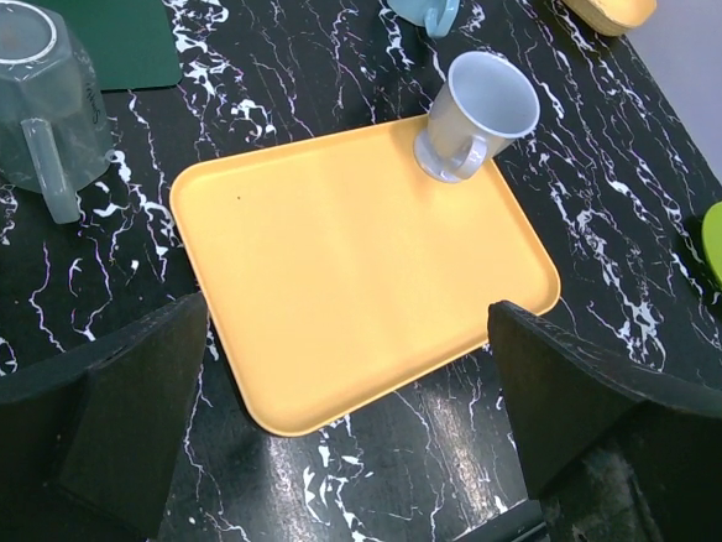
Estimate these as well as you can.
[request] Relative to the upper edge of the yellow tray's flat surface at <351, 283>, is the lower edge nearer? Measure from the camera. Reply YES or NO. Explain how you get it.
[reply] Normal (right, down, forward): x=0.32, y=-0.34, z=-0.88
Result: YES
